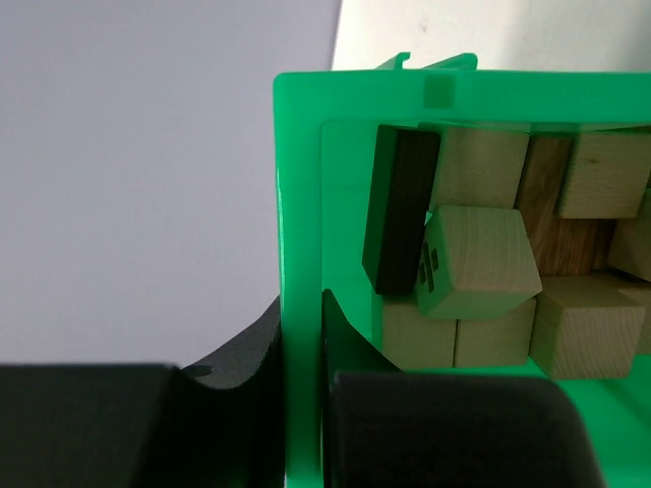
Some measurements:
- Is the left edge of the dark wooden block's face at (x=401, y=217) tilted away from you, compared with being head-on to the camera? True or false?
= False
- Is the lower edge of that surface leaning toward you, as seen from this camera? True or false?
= False
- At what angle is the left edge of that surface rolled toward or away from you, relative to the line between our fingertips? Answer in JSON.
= {"direction": "toward", "degrees": 5}
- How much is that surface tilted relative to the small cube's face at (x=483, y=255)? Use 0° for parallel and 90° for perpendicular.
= 41°
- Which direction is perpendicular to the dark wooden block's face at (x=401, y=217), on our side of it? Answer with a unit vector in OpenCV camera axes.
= (0.07, 0.34, -0.94)
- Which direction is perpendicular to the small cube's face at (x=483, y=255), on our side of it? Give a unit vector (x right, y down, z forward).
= (0.16, -0.36, -0.92)
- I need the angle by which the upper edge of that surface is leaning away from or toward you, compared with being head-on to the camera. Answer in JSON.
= {"direction": "away", "degrees": 22}
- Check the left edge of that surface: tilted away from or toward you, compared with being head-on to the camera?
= Toward
